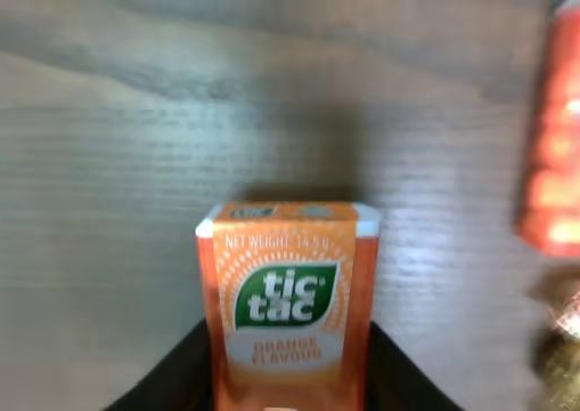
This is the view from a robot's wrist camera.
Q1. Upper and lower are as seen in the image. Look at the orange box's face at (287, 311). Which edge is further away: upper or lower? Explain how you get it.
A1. Normal (right, down, forward): (0.01, 0.21, -0.98)
Result: The lower edge.

